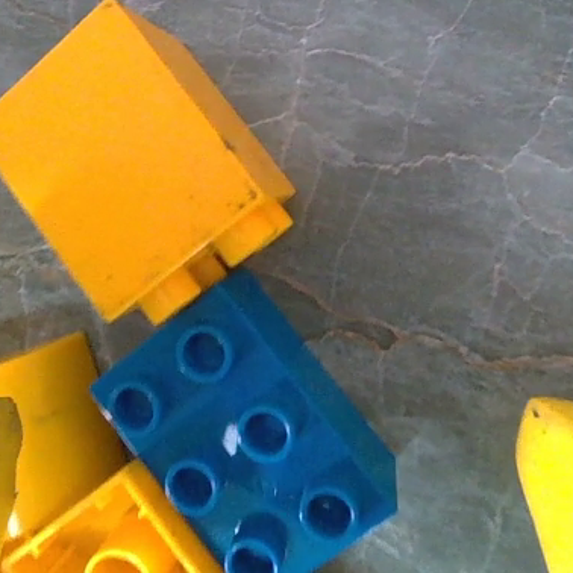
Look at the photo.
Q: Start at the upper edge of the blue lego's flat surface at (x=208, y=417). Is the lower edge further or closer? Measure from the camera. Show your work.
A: Normal (right, down, forward): (-0.15, 0.14, -0.98)
Result: further
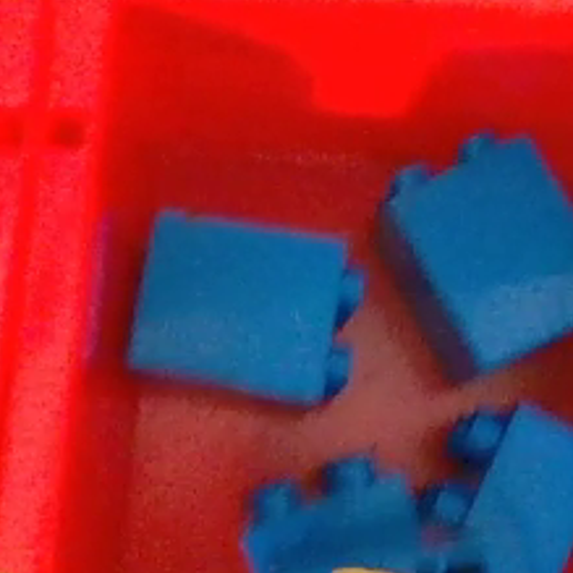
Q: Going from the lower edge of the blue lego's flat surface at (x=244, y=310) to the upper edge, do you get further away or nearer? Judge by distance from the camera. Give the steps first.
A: Normal (right, down, forward): (0.07, -0.18, -0.98)
Result: further away
